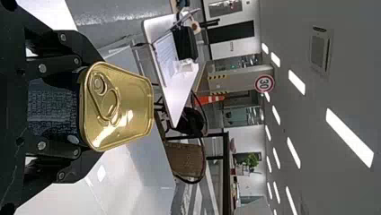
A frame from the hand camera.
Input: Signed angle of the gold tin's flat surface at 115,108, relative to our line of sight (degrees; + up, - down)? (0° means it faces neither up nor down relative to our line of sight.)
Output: 2
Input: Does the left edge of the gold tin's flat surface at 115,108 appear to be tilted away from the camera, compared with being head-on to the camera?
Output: no
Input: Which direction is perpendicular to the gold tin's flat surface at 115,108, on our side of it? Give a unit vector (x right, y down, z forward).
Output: (0.92, -0.03, -0.40)
